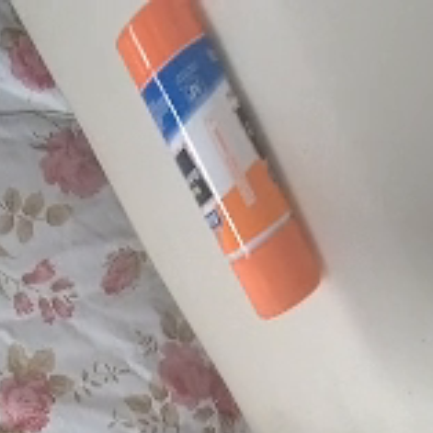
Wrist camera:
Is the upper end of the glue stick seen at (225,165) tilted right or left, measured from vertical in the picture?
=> Left.
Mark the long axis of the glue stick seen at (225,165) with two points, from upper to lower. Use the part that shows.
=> (147,4) and (294,305)
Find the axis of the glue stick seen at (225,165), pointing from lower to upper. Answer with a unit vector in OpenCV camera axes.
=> [-0.52, -0.85, -0.03]
